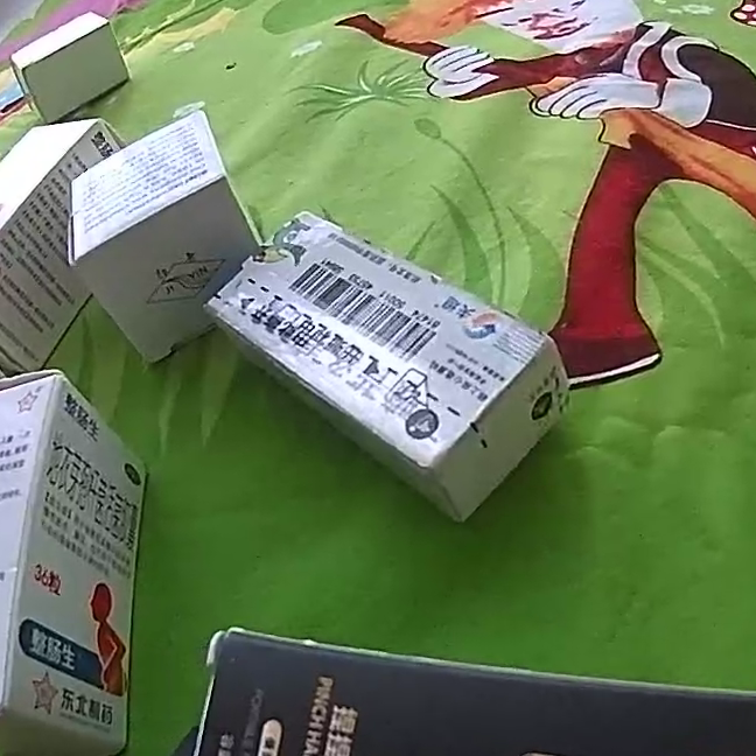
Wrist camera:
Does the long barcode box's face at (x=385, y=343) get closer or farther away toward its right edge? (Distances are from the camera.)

closer

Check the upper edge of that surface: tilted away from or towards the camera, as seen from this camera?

away

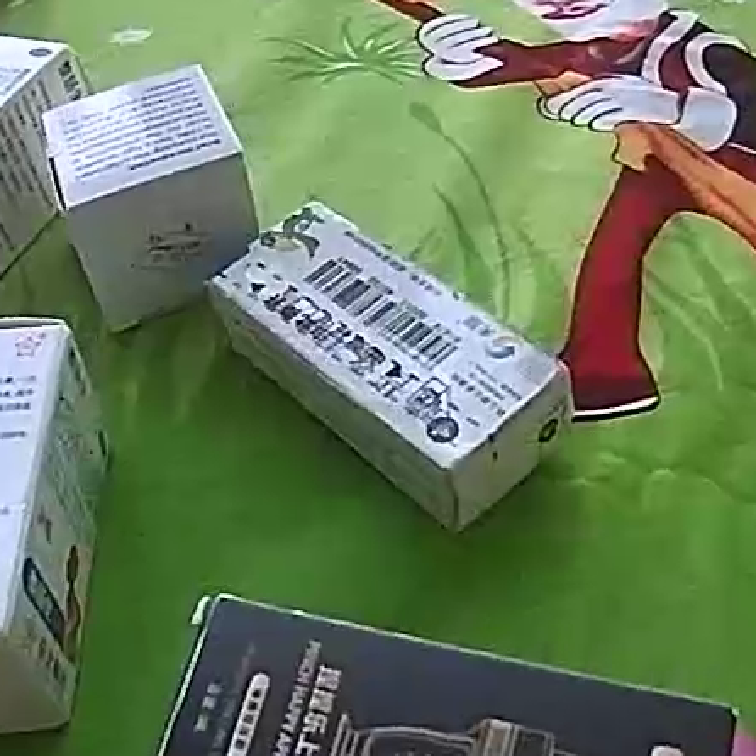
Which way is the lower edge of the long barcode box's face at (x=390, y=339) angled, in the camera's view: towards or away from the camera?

towards

